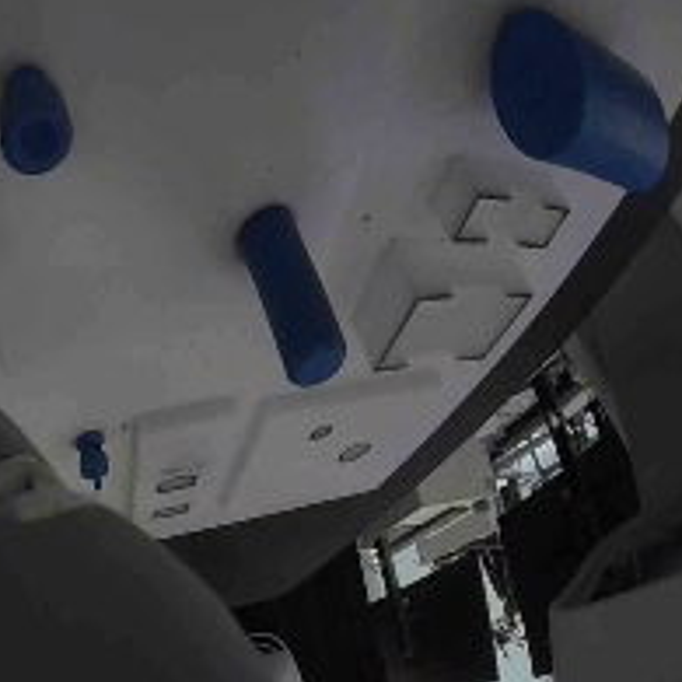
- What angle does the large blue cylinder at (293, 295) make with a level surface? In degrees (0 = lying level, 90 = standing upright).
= 88 degrees
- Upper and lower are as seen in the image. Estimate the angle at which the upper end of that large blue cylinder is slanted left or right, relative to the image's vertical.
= left by 22 degrees
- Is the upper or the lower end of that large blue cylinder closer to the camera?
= the lower end
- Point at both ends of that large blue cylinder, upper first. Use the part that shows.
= (257, 212) and (325, 380)
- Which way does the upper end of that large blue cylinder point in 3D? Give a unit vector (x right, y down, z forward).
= x=-0.39, y=-0.83, z=0.39
